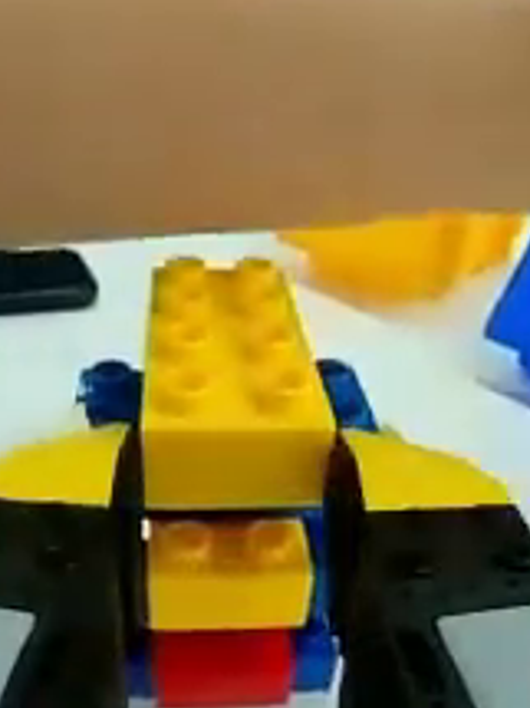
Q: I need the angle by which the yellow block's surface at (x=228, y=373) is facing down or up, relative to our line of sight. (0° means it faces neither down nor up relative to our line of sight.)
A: up by 53°
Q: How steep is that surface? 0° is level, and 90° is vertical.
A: 7°
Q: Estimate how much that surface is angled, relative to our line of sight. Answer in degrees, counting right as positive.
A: 2
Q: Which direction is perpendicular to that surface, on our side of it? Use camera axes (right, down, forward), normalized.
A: x=0.04, y=-0.81, z=-0.58
